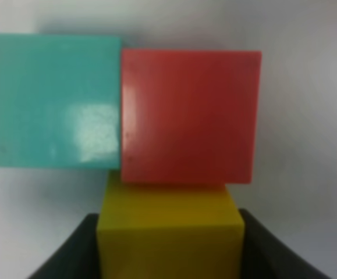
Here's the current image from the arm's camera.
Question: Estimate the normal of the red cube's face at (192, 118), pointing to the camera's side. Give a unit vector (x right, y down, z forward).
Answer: x=0.03, y=0.17, z=-0.99

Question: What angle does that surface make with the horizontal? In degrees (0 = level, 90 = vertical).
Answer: 1°

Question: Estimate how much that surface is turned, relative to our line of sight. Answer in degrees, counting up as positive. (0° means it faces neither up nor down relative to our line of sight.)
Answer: -6

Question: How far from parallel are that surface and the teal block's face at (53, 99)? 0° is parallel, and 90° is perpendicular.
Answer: 1°

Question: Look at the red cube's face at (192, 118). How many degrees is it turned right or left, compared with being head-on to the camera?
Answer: right by 6°

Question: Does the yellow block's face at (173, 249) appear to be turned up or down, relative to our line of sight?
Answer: down

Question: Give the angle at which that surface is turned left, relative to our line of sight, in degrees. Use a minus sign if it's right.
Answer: -8

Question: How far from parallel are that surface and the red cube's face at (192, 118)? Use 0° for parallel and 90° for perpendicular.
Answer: 7°

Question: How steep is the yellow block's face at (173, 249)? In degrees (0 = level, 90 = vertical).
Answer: 8°

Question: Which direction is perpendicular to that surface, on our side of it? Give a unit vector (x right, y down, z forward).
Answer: x=0.11, y=0.26, z=-0.96

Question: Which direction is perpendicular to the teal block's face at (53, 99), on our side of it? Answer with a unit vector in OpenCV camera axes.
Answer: x=0.04, y=0.15, z=-0.99

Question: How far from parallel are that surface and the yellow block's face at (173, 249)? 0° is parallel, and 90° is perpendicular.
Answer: 8°

